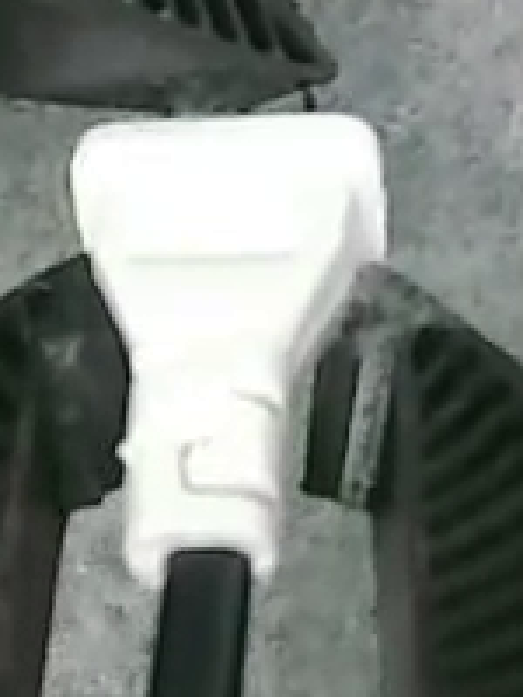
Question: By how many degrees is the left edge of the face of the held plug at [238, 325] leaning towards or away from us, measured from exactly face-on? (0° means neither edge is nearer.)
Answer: Away from us by 2°.

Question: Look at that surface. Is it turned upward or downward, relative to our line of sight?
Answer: Upward.

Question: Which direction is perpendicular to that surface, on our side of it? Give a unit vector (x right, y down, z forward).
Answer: x=-0.03, y=-0.18, z=-0.98

